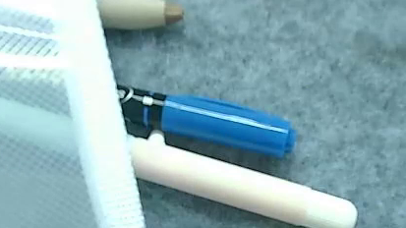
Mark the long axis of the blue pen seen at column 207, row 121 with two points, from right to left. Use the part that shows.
column 295, row 139 and column 115, row 103
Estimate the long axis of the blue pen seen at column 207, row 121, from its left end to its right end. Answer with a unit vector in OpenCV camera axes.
[0.97, 0.18, -0.14]
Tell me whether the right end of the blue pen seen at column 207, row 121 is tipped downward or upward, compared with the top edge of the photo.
down
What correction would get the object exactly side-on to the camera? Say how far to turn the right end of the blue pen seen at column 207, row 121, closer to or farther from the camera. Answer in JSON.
{"turn": "farther", "degrees": 8}
